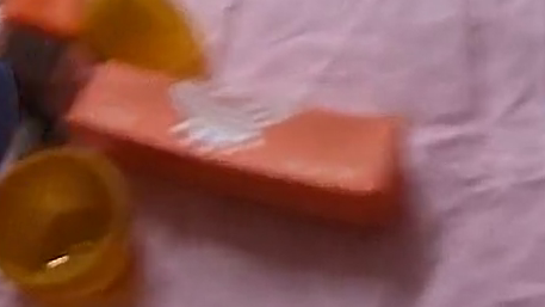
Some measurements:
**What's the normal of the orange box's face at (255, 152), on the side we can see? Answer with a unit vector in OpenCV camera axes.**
x=-0.17, y=-0.54, z=-0.82

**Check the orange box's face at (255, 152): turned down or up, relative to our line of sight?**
Up.

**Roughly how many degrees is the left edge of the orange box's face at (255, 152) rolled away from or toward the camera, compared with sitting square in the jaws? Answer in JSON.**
{"direction": "away", "degrees": 10}

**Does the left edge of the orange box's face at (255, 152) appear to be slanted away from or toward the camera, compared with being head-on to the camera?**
Away.

